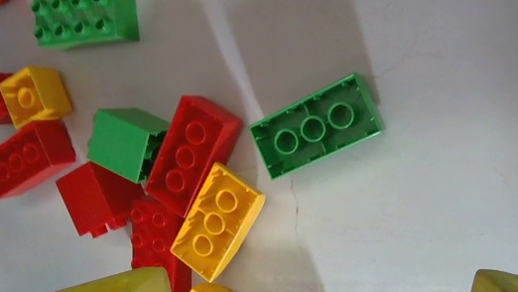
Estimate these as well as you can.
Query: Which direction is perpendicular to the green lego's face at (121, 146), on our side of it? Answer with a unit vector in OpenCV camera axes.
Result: [-0.42, 0.10, -0.90]
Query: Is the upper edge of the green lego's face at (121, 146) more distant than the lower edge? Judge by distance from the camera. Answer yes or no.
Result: No.
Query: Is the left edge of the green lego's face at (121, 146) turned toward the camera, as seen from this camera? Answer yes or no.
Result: No.
